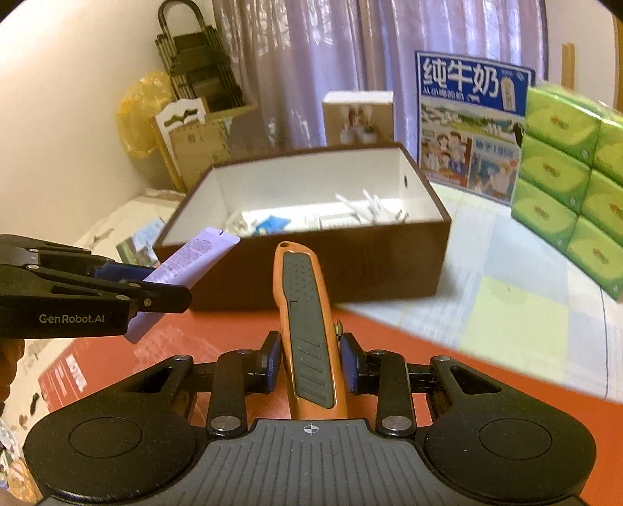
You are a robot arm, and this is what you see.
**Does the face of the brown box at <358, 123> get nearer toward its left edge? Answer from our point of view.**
no

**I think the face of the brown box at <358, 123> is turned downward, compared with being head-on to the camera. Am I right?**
yes

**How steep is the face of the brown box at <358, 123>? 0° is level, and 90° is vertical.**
89 deg

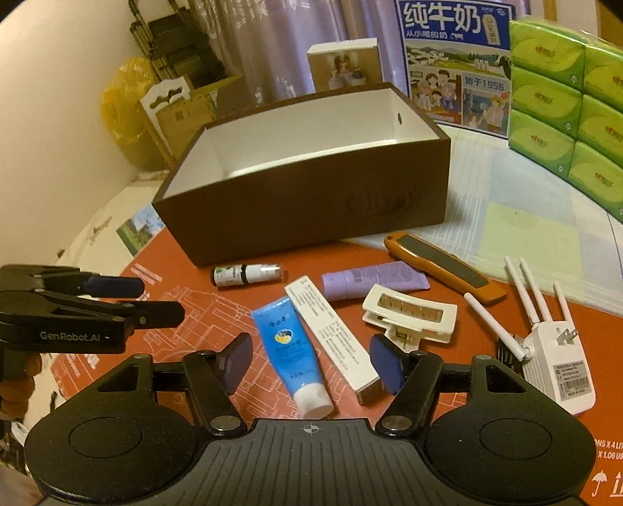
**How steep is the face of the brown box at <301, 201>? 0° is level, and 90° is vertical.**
90 deg

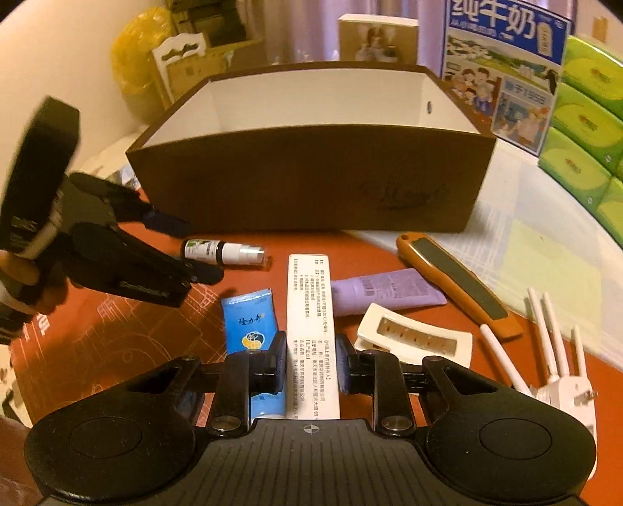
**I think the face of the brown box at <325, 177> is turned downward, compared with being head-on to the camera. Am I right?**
yes

